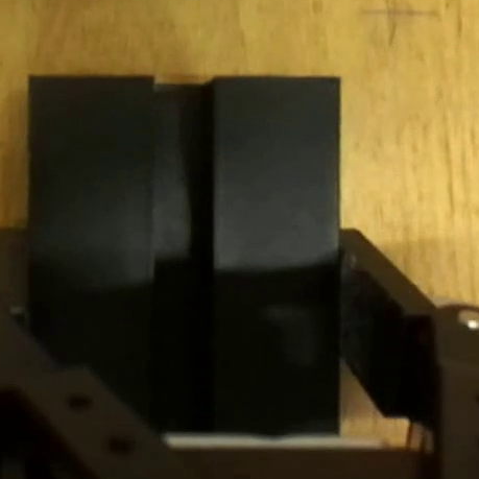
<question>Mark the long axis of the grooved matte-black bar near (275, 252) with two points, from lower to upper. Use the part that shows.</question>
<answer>(268, 435) and (282, 77)</answer>
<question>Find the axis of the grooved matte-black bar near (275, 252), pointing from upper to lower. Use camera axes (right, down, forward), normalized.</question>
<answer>(-0.05, 1.00, 0.09)</answer>
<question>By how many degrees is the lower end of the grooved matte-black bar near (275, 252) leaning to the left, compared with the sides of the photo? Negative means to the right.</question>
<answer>2</answer>
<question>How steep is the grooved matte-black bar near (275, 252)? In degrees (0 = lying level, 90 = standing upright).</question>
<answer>1 degree</answer>
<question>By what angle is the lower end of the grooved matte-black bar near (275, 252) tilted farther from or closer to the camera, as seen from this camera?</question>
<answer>farther by 6 degrees</answer>
